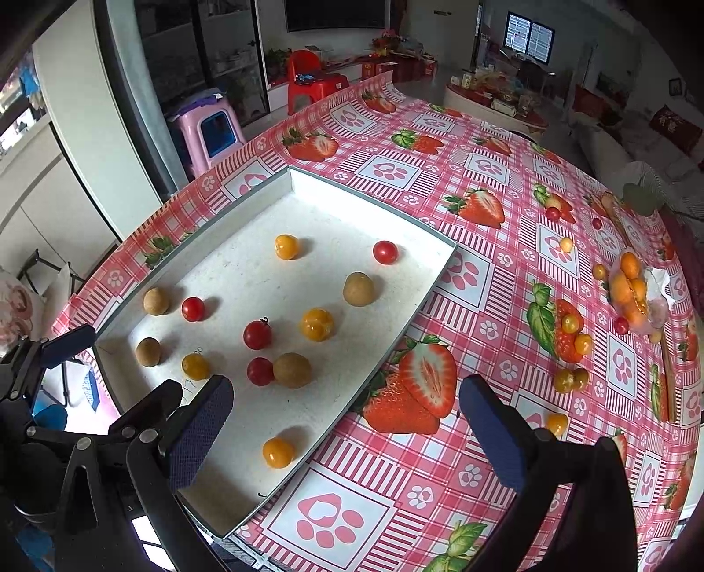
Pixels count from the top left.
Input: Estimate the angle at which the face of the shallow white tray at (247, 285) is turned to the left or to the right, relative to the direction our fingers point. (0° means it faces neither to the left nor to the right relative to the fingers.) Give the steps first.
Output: Normal (right, down, forward): (0.02, -0.55, -0.83)
Fingers: (-0.03, -0.20, 0.98)
Result: 0 degrees
